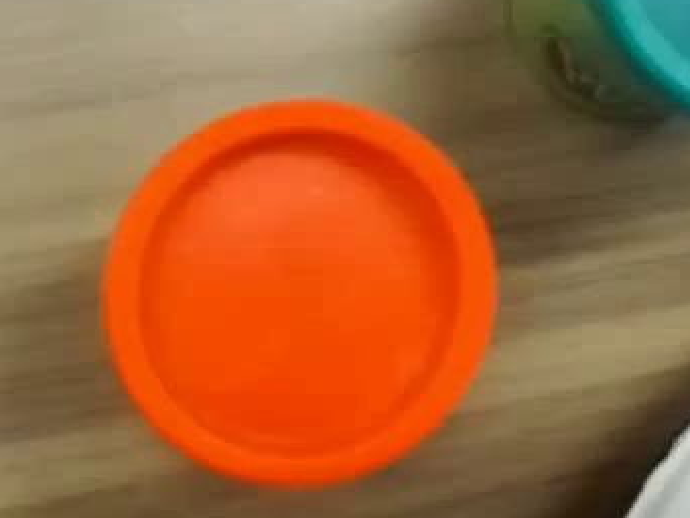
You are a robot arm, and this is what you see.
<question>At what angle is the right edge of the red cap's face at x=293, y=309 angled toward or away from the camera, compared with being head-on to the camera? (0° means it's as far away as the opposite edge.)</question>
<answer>away by 11°</answer>
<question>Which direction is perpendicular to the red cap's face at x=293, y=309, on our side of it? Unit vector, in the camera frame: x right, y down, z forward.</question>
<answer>(0.23, -0.01, -0.97)</answer>
